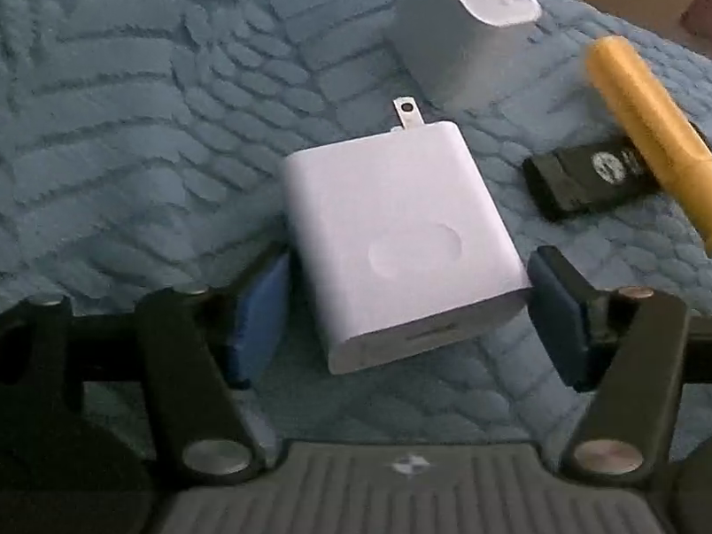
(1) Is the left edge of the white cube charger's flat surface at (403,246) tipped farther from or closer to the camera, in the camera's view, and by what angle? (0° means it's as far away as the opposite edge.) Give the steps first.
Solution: Normal (right, down, forward): (0.00, -0.38, -0.92)
Result: closer by 4 degrees
